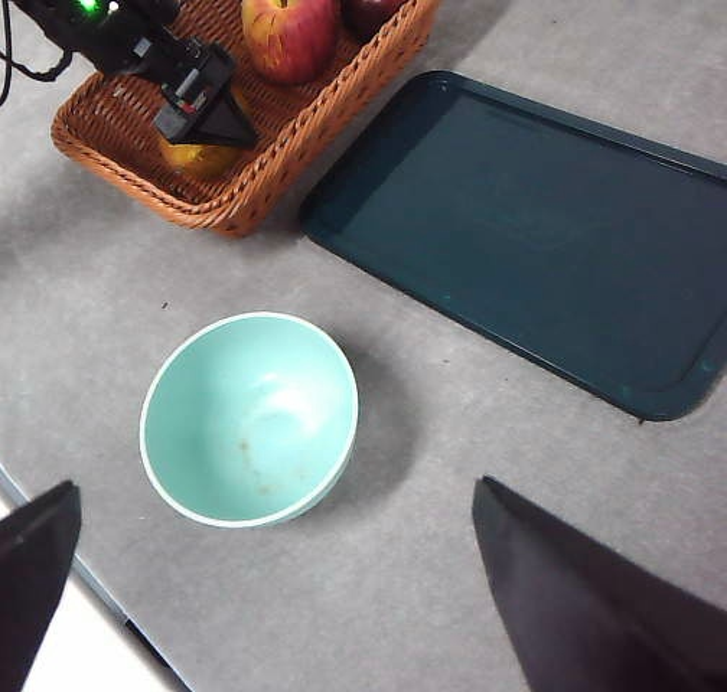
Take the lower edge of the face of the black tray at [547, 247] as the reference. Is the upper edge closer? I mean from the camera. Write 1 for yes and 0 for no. 0
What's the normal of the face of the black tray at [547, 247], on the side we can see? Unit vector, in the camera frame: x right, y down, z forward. [-0.16, -0.45, -0.88]
